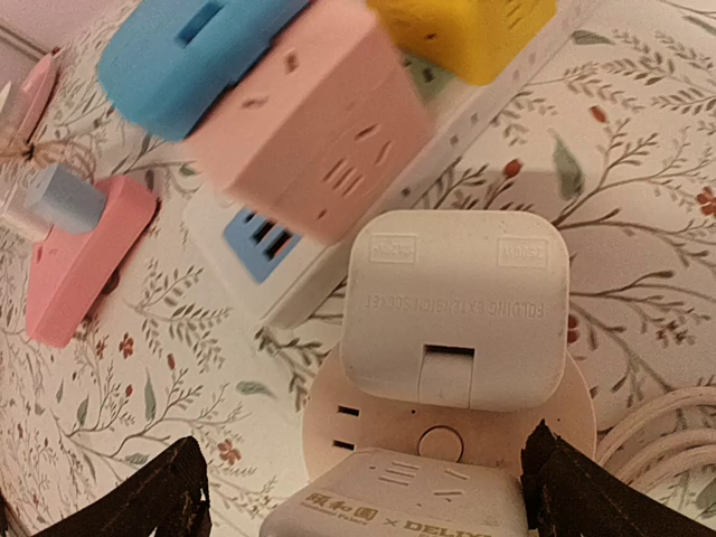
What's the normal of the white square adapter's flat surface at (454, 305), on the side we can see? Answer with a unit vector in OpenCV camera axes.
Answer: [-0.37, -0.10, -0.92]
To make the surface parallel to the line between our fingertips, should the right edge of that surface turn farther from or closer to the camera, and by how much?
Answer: Turn it 21 degrees farther from the camera
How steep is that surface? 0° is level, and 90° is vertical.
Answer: 5 degrees
